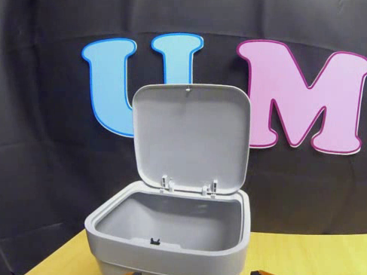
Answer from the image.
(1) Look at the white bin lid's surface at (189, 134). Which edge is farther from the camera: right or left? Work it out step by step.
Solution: Normal (right, down, forward): (-0.18, 0.27, -0.95)
Result: the left edge
